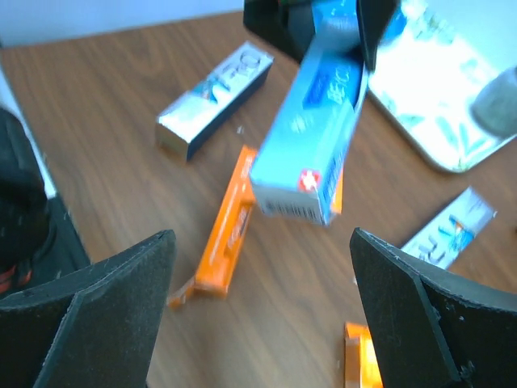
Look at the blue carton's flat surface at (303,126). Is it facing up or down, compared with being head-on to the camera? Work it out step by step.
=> Normal (right, down, forward): [-0.15, -0.58, -0.80]
Result: up
